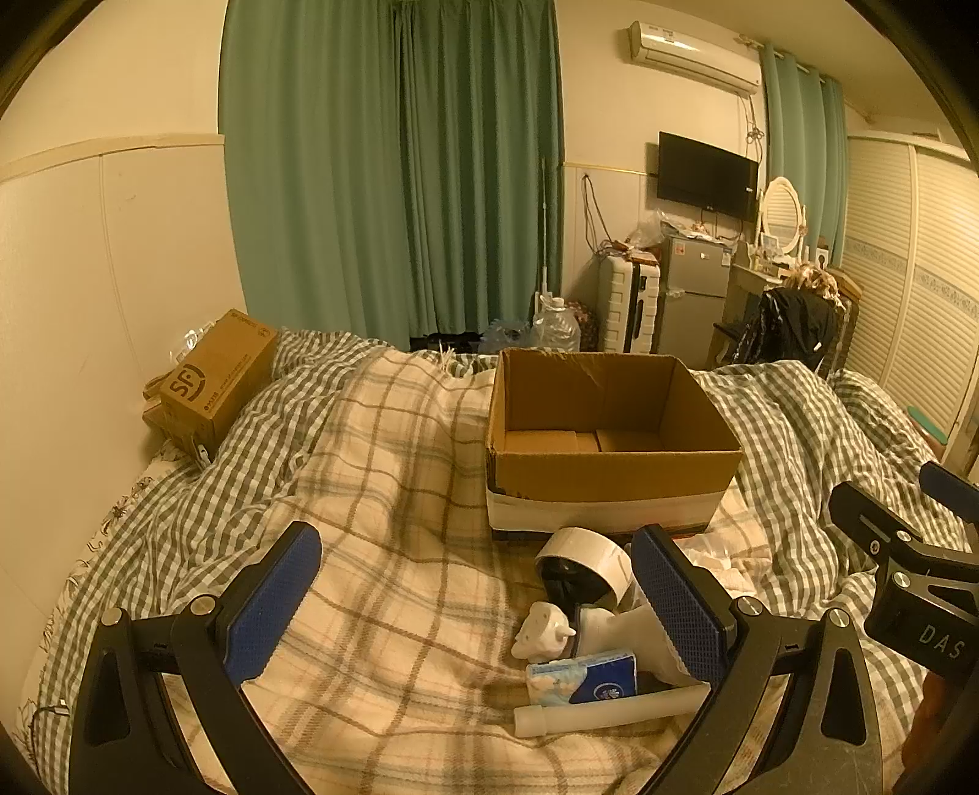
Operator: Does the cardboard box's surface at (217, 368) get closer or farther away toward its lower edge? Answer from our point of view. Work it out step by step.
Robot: Normal (right, down, forward): x=0.53, y=-0.57, z=-0.63
Result: closer
